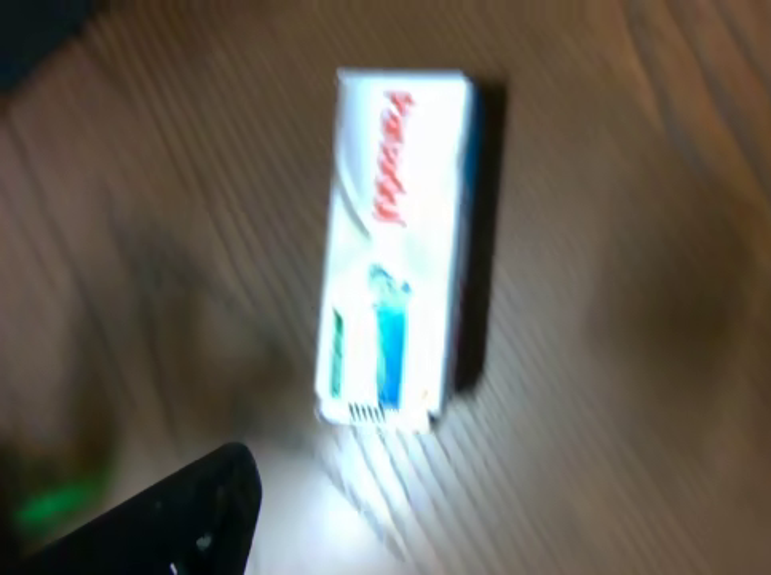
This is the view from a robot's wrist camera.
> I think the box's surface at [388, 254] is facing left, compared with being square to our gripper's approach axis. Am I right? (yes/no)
yes
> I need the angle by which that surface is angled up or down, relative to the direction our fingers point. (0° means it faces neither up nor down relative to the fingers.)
24° up
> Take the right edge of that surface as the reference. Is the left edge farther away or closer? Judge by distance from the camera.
farther away
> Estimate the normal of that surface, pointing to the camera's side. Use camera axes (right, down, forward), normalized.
x=-0.44, y=0.02, z=-0.90
